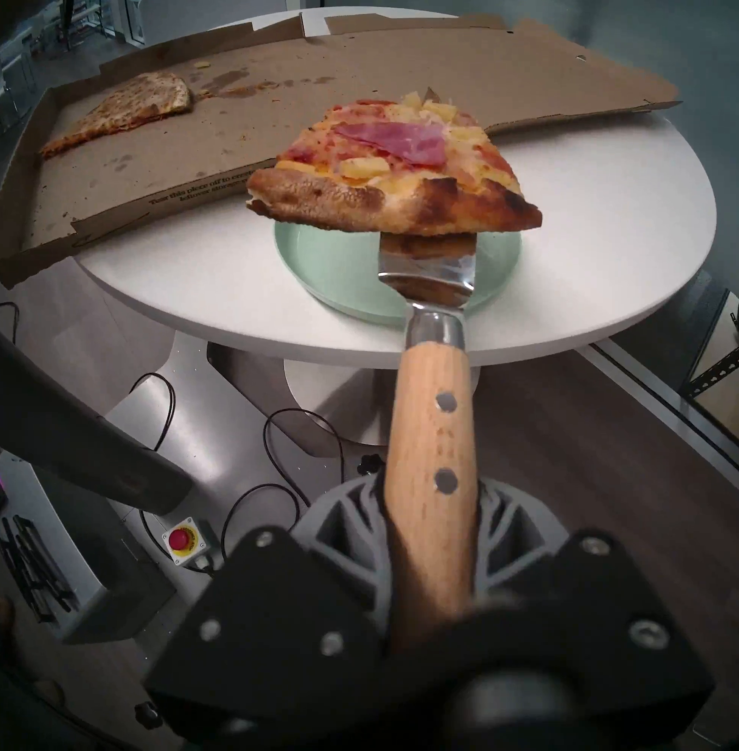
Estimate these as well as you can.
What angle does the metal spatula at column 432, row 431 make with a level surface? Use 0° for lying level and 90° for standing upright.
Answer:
7°.
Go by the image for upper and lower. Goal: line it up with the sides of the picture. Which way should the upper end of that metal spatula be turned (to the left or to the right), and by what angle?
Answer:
Turn it 1° left.
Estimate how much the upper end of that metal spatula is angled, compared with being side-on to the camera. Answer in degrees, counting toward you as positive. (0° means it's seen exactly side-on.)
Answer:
-36
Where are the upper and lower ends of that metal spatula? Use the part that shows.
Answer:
column 434, row 232 and column 430, row 649
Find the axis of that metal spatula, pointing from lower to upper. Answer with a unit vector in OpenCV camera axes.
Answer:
(0.11, -0.81, 0.57)
